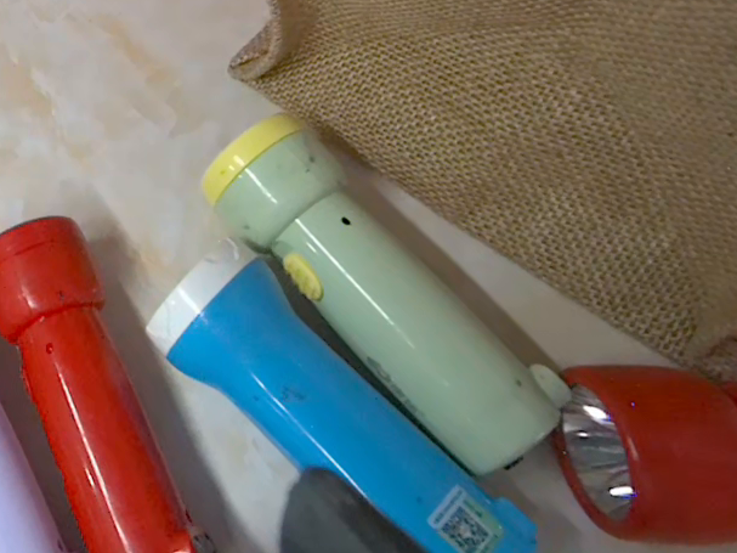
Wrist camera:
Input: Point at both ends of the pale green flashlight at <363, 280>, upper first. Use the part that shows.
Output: <234, 140> and <522, 453>
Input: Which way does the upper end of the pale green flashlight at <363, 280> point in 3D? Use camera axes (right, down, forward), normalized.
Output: (-0.66, -0.75, 0.04)
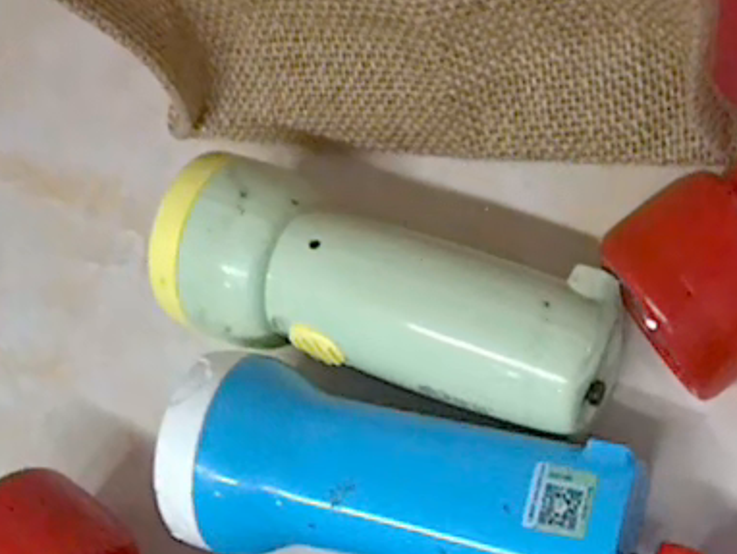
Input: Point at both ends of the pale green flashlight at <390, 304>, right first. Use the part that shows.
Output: <609, 382> and <155, 220>
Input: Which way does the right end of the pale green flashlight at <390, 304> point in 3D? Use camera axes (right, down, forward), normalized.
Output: (0.86, 0.28, -0.42)
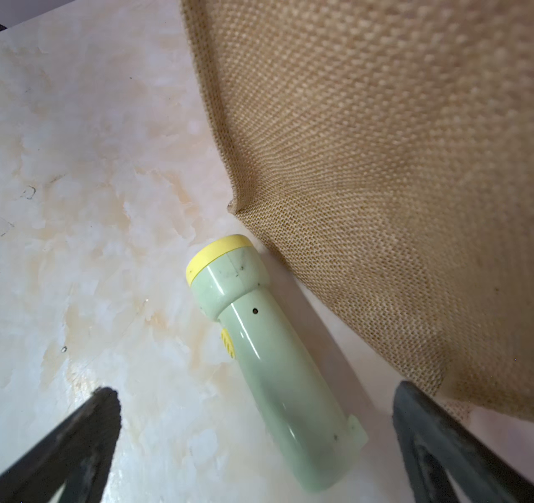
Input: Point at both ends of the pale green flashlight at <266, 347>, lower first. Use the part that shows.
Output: <339, 480> and <210, 243>
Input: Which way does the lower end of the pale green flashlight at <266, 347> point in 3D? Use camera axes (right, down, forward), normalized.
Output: (0.53, 0.80, -0.28)
